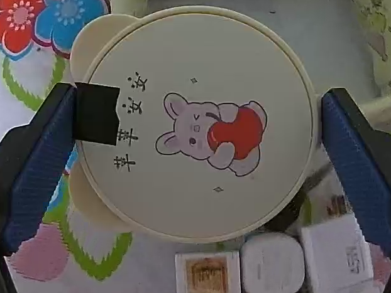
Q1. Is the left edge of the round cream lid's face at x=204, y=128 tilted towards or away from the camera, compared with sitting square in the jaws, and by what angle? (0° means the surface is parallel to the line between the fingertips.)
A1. 1° towards

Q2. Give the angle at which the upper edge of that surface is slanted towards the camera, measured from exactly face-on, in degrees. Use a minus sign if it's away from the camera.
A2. 4

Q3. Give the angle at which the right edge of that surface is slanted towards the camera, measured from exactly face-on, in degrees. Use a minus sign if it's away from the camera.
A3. -3

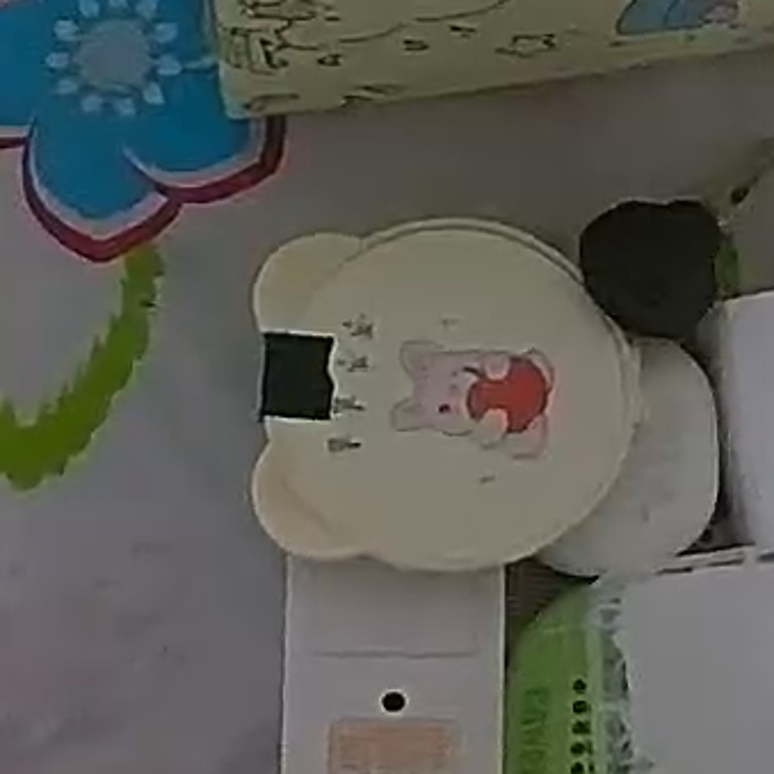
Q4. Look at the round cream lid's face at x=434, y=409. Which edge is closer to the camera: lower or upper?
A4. lower

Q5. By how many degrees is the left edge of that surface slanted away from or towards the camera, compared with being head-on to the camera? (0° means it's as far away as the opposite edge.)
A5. 4° towards

